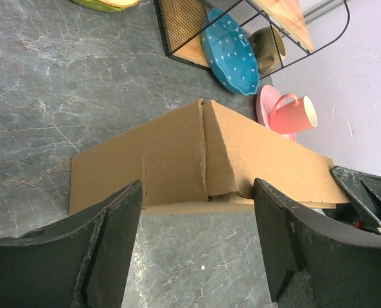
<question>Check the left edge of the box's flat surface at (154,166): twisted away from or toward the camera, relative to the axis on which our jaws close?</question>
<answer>away</answer>
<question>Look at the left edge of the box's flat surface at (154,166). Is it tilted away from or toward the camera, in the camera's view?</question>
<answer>away</answer>
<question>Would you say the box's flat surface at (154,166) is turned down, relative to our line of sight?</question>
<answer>no</answer>
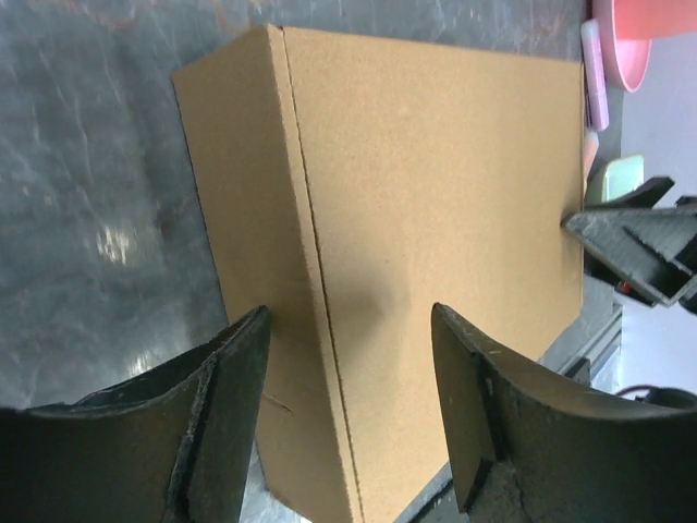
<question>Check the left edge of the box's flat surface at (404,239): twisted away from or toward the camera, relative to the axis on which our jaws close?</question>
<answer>toward</answer>
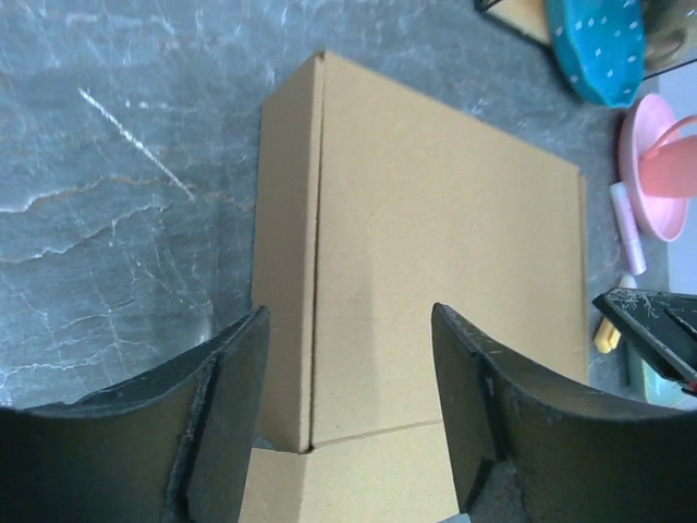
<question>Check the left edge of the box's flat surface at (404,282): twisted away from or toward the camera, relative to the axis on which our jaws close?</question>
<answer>toward</answer>
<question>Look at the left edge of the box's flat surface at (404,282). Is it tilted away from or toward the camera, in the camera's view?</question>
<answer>toward</answer>
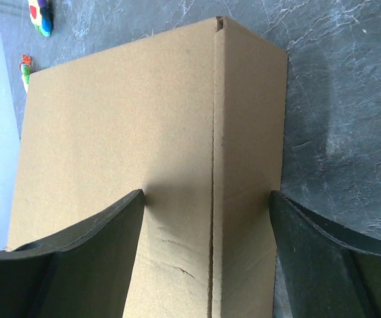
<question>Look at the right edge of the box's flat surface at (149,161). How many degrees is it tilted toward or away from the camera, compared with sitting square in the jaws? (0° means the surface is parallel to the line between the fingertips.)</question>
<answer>37 degrees toward</answer>
